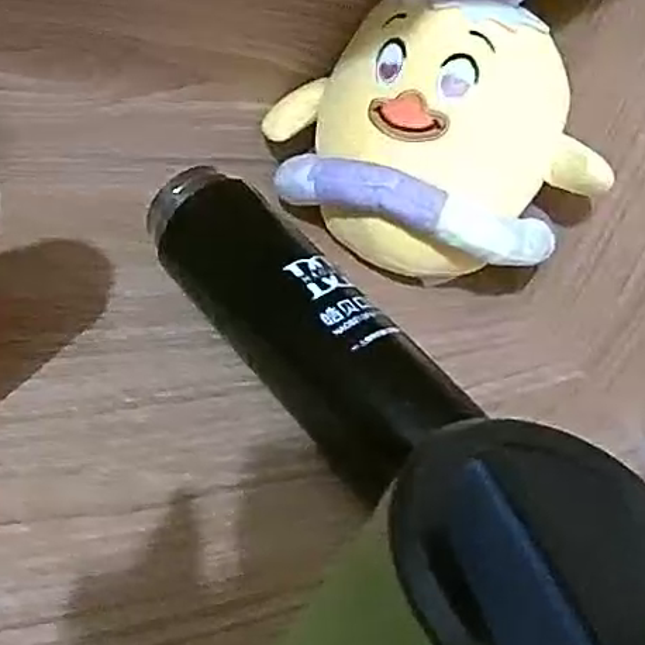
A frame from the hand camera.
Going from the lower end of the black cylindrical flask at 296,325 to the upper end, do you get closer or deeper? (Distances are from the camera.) deeper
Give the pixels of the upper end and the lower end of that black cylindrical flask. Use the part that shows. 170,179 and 421,472
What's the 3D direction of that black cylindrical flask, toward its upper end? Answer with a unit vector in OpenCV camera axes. (-0.59, -0.68, 0.44)
